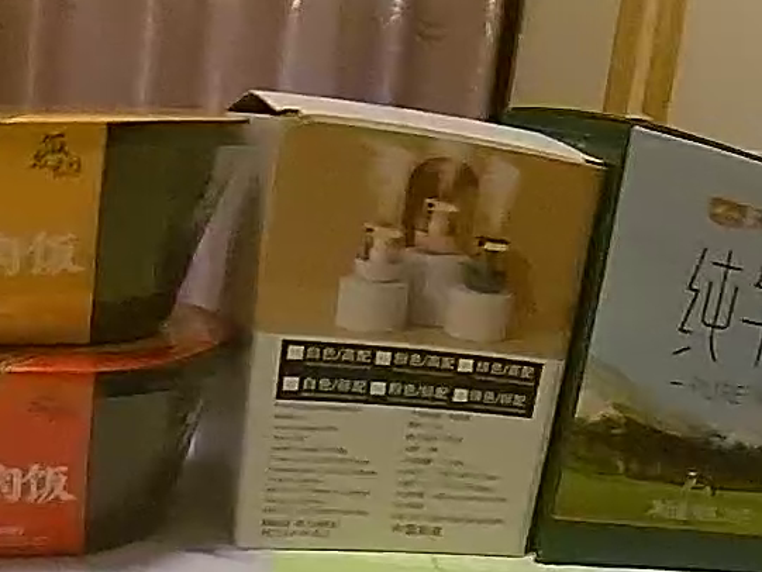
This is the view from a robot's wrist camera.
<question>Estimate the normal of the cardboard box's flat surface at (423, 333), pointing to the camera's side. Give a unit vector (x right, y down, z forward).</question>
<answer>(0.27, 0.16, -0.95)</answer>
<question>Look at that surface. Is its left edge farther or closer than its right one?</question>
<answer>closer</answer>
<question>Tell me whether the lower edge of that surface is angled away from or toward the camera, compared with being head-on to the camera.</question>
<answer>away</answer>
